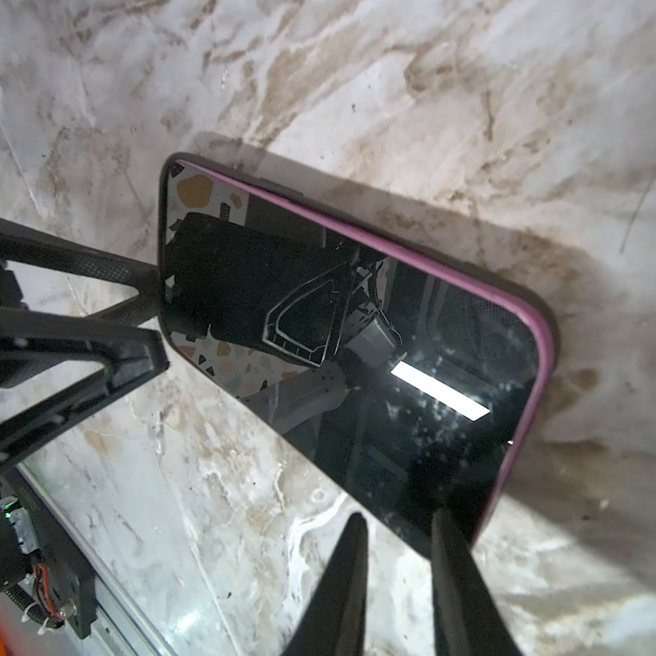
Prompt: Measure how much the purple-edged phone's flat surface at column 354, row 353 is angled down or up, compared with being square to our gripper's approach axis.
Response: 15° up

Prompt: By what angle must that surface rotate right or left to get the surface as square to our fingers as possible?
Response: turn it 33° right

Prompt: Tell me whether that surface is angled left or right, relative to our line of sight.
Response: left

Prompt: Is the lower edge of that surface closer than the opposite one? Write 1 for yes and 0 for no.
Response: 0

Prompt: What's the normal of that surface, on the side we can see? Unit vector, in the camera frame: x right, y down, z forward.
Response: (-0.67, 0.20, -0.71)

